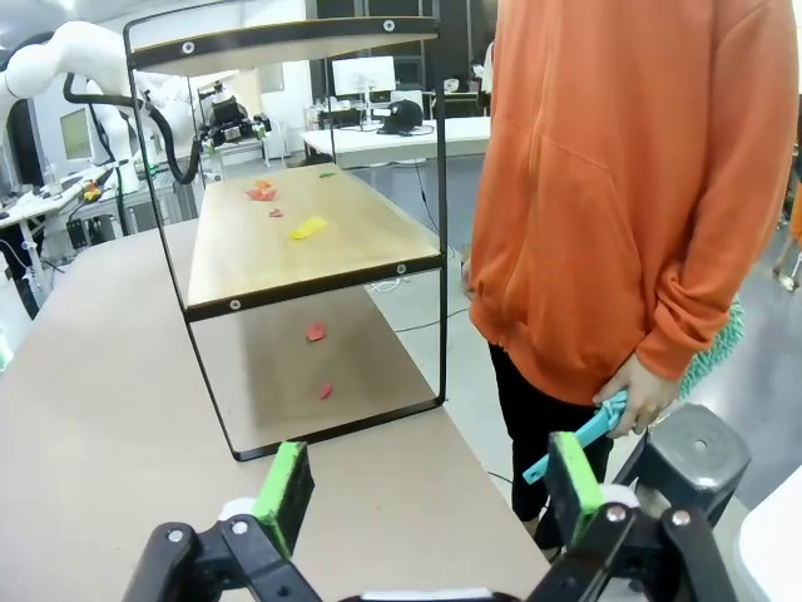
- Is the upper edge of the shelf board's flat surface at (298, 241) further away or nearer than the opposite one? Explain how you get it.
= Normal (right, down, forward): [-0.04, -0.86, -0.50]
Result: further away
